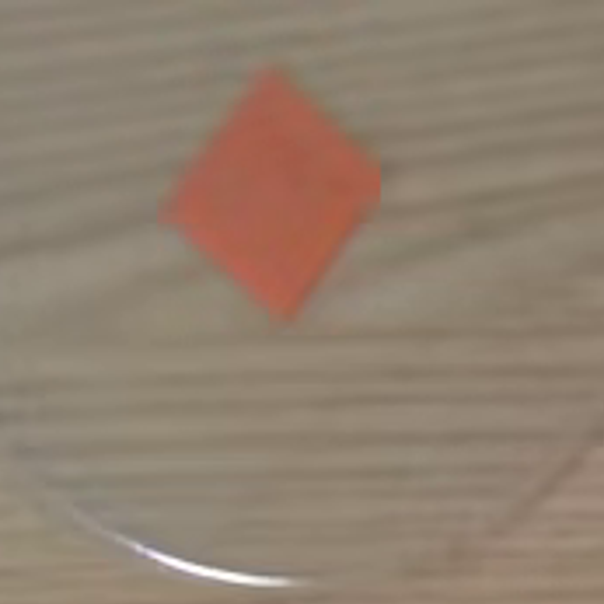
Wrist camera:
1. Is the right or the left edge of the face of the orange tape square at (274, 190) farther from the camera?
The left edge
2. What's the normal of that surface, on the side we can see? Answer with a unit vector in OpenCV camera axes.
[-0.40, -0.24, -0.88]
